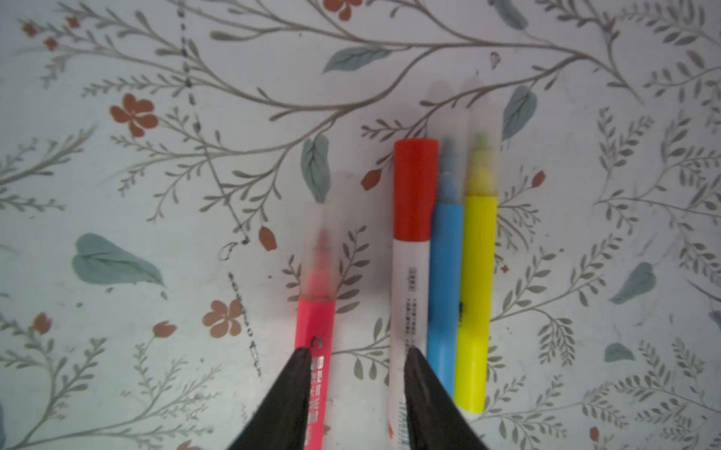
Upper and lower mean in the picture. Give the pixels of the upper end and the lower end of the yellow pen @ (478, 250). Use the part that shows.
(487, 102) and (468, 411)
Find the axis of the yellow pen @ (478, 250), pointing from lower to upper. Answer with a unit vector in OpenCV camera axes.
(0.02, -0.99, -0.11)
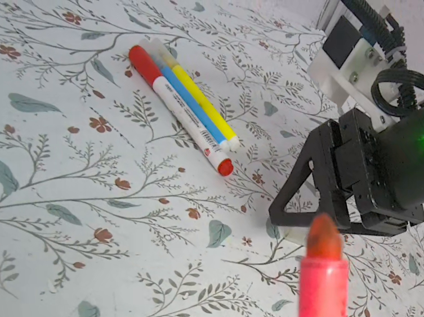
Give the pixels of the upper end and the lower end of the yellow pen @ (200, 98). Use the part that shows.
(154, 41) and (239, 147)
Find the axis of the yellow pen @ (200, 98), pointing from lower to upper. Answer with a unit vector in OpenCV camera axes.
(-0.55, -0.64, 0.53)
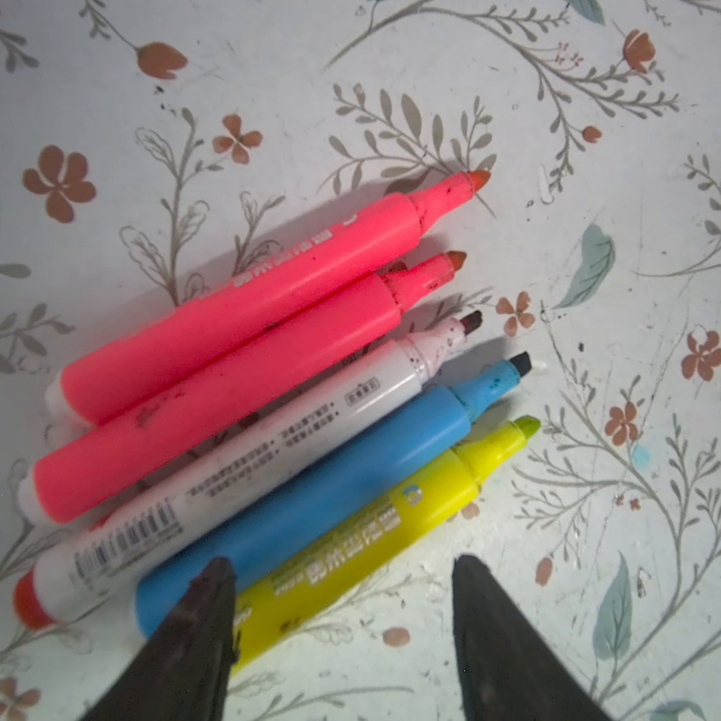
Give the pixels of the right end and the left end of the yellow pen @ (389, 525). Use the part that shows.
(536, 418) and (223, 645)
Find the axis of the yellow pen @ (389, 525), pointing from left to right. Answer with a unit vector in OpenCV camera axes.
(0.85, -0.51, 0.16)
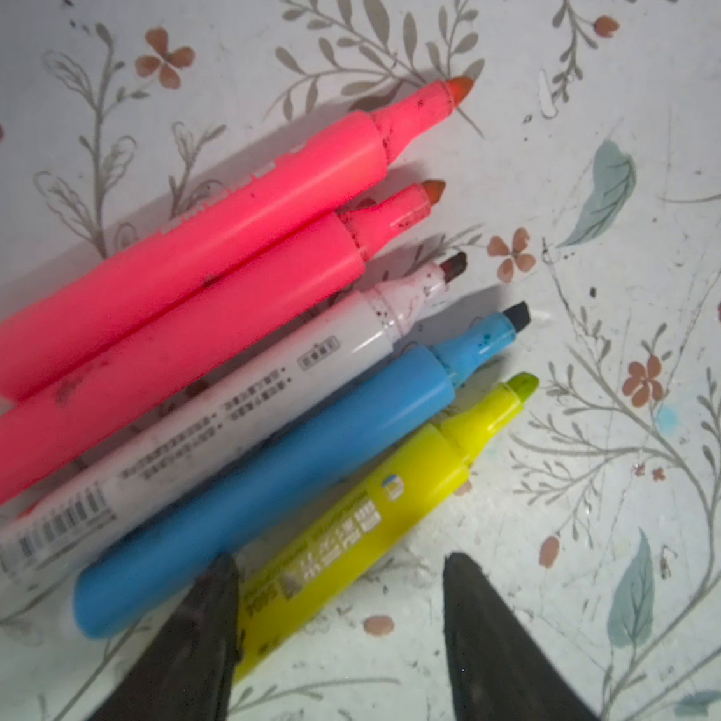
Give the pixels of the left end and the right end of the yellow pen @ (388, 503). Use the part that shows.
(221, 652) and (532, 373)
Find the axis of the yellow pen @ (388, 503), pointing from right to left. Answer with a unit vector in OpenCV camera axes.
(-0.78, 0.62, -0.09)
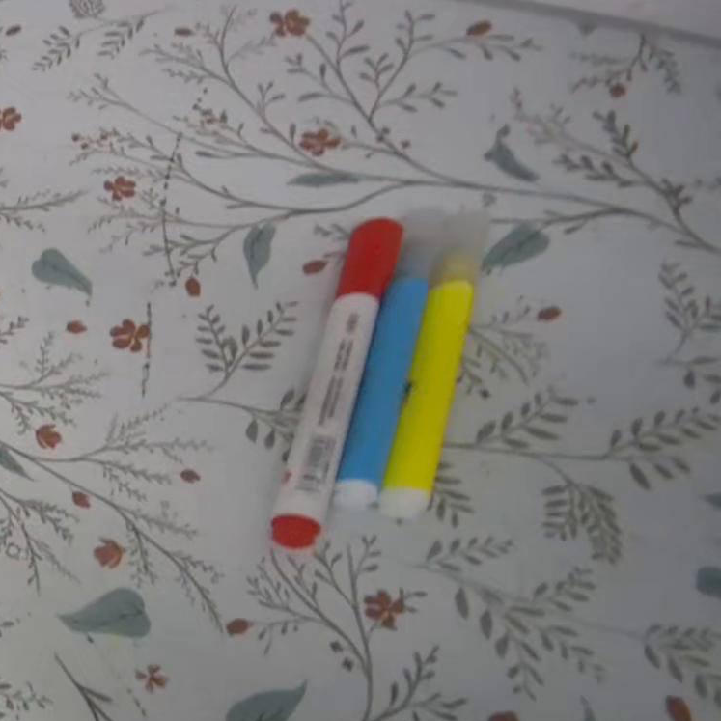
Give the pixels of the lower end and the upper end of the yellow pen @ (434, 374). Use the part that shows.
(401, 519) and (471, 212)
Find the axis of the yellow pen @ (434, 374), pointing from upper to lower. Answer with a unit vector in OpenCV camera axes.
(-0.11, 0.77, -0.63)
